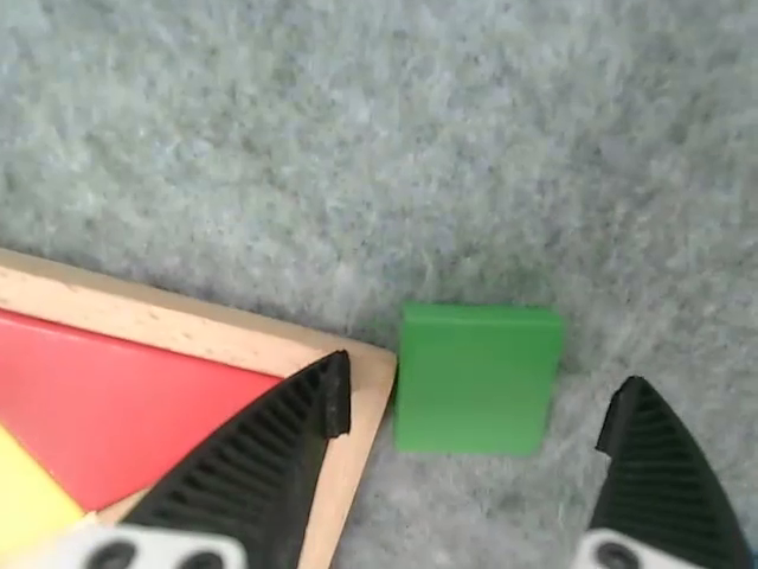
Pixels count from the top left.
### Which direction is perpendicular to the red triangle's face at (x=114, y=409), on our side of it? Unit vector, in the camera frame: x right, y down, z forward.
[0.00, 0.34, -0.94]

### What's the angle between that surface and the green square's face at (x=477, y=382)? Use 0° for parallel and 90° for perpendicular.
3°

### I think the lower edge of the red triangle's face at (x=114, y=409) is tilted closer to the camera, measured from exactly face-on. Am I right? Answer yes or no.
no

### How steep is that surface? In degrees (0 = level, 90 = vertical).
1°

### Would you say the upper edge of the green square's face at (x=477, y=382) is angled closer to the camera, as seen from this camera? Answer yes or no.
yes

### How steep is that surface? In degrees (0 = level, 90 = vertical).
3°

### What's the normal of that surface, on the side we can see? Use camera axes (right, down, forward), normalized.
[0.03, 0.38, -0.93]

